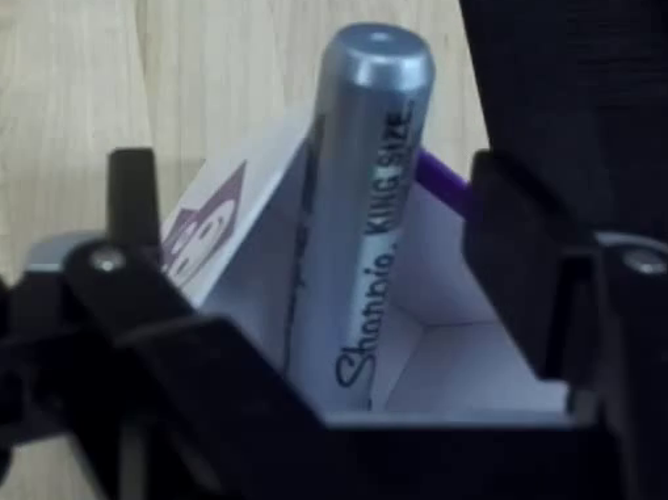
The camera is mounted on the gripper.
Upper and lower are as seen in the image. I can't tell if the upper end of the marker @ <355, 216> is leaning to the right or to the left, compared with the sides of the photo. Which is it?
Right.
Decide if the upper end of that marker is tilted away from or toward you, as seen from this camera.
Toward.
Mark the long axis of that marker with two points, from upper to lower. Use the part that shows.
<384, 24> and <325, 414>
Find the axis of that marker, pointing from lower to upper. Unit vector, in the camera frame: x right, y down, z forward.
(0.12, -0.80, -0.59)
